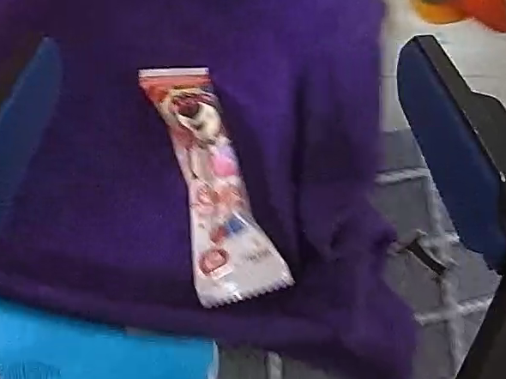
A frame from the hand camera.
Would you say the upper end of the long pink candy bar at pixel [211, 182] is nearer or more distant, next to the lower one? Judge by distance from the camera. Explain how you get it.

Ends: upper [177, 61]; lower [248, 300]
Axis, lower to upper (right, down, forward): (-0.29, -0.90, 0.33)
Result: more distant

